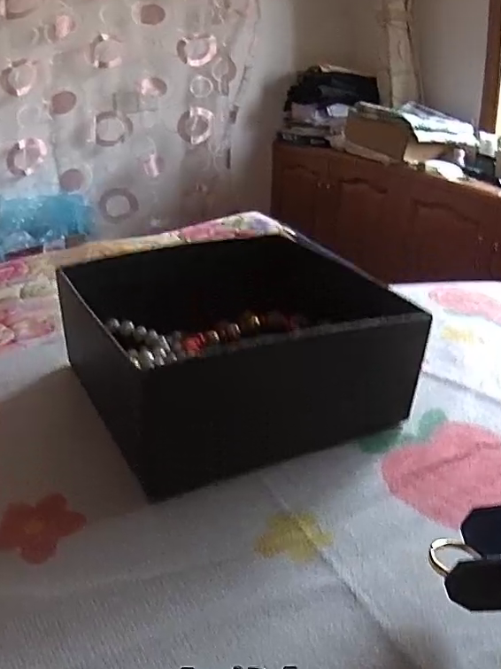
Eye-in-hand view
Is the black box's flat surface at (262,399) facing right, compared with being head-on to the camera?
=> Yes.
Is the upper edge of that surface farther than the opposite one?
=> No.
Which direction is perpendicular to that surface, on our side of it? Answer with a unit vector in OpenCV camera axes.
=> x=0.48, y=0.41, z=-0.78
